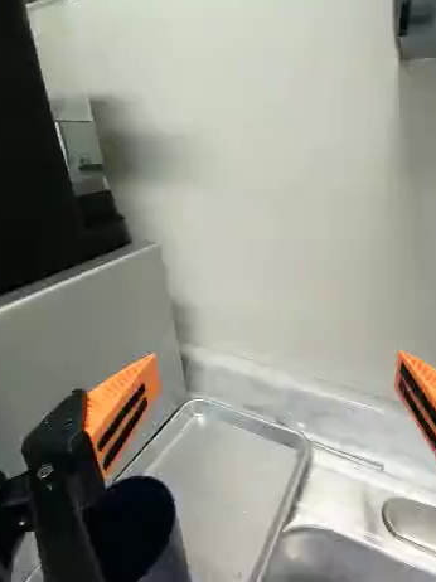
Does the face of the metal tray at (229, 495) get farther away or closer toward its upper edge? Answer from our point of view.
farther away
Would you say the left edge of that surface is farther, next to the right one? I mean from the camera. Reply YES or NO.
YES
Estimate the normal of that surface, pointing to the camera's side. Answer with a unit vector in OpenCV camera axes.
x=-0.15, y=-0.90, z=-0.41
